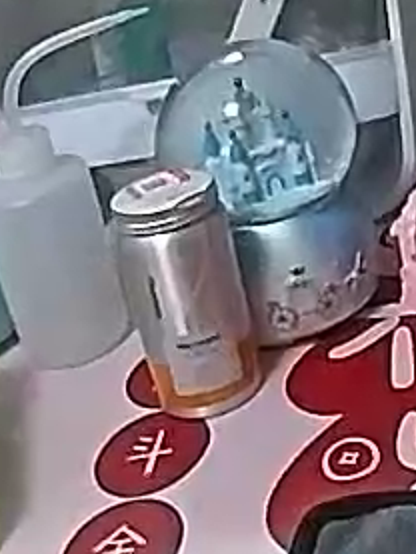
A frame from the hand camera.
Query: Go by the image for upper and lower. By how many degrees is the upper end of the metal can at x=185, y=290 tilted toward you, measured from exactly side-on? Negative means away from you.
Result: 23
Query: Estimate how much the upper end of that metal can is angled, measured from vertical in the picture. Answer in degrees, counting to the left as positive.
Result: 15
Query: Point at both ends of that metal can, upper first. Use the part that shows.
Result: x=153, y=169 and x=220, y=411
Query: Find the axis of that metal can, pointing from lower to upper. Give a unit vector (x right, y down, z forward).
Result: [-0.25, -0.89, -0.38]
